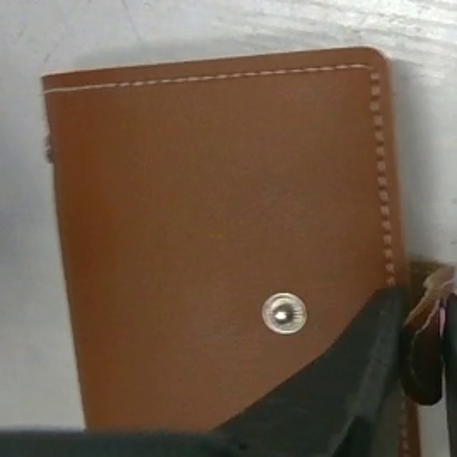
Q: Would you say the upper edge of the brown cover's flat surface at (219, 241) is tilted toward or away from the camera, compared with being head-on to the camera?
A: toward the camera
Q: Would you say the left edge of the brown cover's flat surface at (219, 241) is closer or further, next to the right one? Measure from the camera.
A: further
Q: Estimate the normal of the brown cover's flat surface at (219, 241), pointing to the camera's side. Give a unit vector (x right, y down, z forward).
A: (-0.40, 0.18, -0.90)
